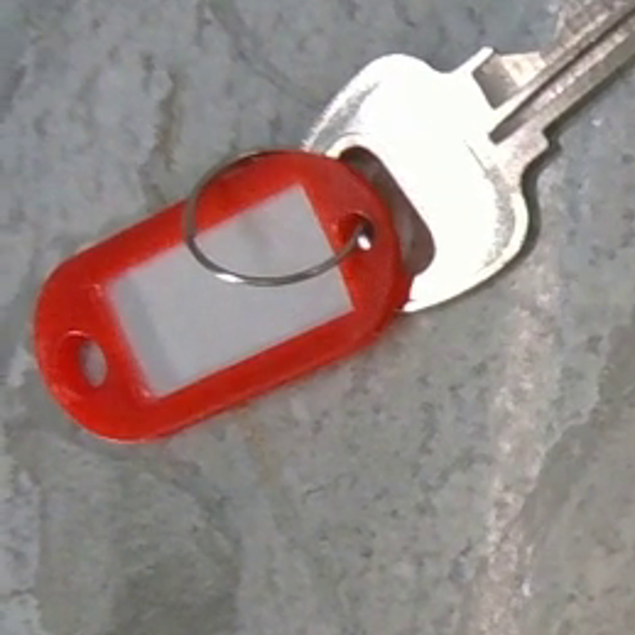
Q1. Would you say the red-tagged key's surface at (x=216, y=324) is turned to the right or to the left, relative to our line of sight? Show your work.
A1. Normal (right, down, forward): [-0.61, 0.06, -0.79]
Result: To the left

